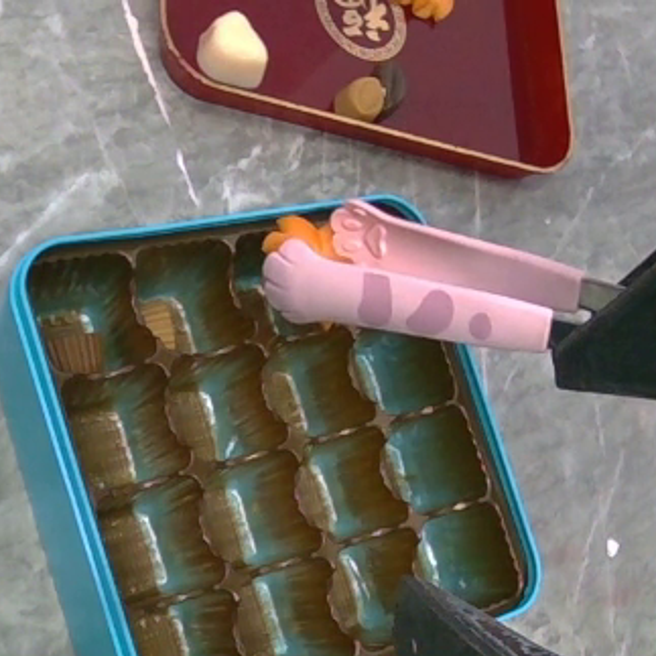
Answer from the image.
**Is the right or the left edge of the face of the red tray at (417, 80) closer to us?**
The left edge.

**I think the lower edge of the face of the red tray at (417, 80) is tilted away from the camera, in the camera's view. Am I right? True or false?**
False.

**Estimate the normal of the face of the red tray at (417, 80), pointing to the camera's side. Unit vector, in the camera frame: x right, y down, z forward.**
(0.52, -0.34, -0.78)

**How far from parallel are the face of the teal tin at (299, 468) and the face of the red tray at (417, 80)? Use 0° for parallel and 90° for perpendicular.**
13 degrees.

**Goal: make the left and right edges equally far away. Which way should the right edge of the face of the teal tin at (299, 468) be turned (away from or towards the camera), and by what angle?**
Turn it towards the camera by 18 degrees.

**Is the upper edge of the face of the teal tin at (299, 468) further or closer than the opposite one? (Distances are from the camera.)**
Further.

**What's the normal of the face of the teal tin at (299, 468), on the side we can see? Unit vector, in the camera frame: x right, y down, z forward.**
(0.33, -0.30, -0.89)

